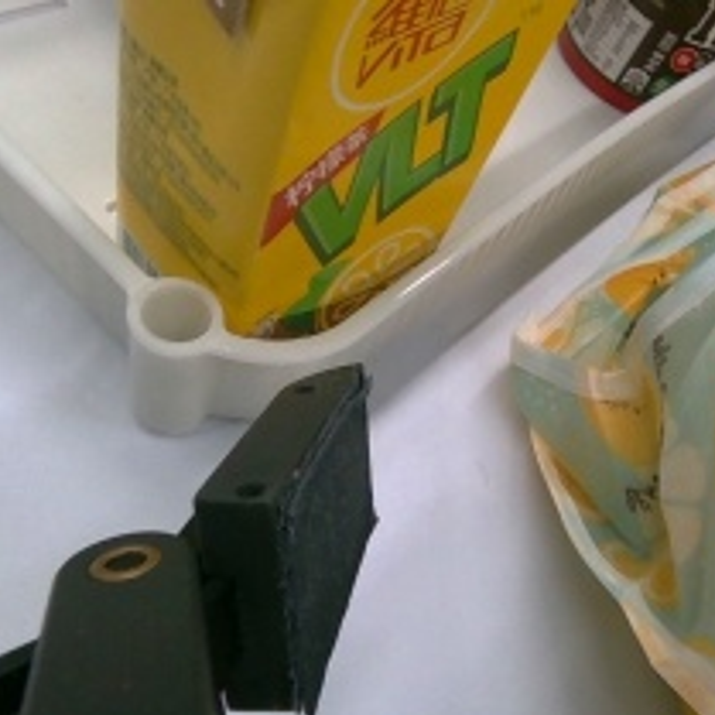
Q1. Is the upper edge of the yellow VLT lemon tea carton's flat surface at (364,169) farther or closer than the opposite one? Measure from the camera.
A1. Closer.

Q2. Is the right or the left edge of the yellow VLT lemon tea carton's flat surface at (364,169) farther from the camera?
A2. Right.

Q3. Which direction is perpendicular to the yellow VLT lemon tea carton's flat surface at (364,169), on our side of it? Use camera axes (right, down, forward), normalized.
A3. (0.63, 0.73, -0.26)

